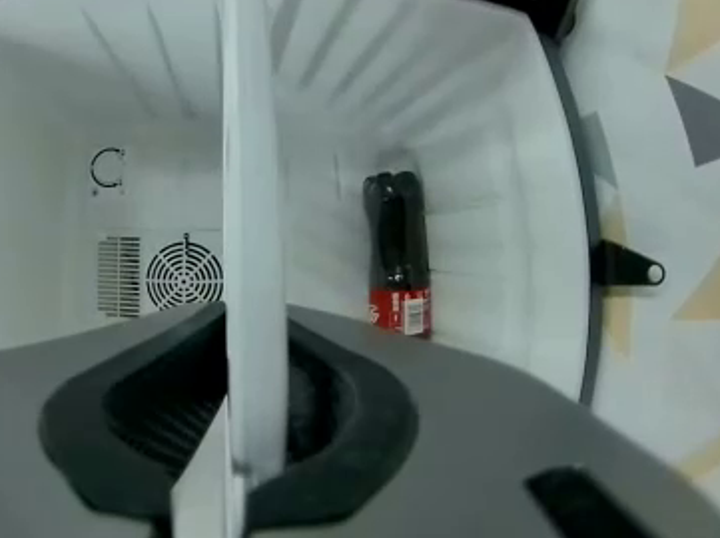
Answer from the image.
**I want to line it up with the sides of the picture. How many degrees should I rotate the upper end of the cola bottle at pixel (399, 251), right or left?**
Turn it 3° right.

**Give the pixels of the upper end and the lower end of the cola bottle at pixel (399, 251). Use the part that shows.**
(392, 171) and (401, 336)

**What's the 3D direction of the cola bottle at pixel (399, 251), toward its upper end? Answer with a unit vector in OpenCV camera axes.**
[-0.02, -1.00, -0.02]

